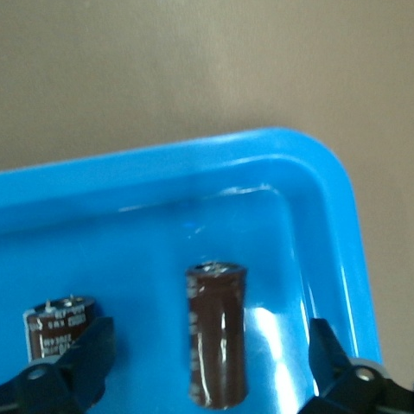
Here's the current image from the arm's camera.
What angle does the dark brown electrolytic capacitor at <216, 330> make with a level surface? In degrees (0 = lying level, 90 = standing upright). 2°
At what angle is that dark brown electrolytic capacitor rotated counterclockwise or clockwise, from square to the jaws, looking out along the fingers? clockwise by 1°
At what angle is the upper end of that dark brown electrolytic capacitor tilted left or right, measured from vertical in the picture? 0°
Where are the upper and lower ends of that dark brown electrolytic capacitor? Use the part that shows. <216, 262> and <217, 408>
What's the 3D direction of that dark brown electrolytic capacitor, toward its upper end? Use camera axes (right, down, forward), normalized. x=0.00, y=-1.00, z=-0.03
